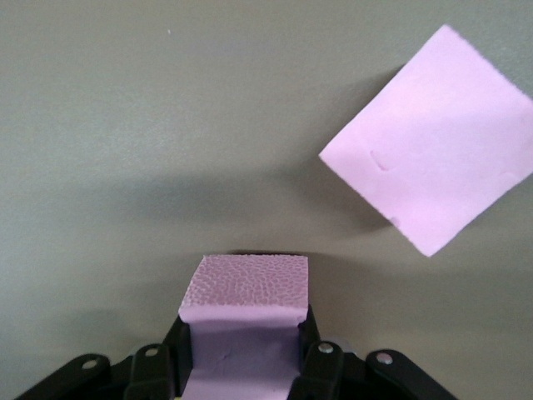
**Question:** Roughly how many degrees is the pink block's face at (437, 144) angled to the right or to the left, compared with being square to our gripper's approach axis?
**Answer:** 13° left

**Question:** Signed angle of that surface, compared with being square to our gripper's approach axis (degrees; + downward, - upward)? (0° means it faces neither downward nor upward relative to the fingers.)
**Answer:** 5

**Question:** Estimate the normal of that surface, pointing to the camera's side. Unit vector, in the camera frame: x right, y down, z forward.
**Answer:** x=-0.21, y=0.19, z=-0.96

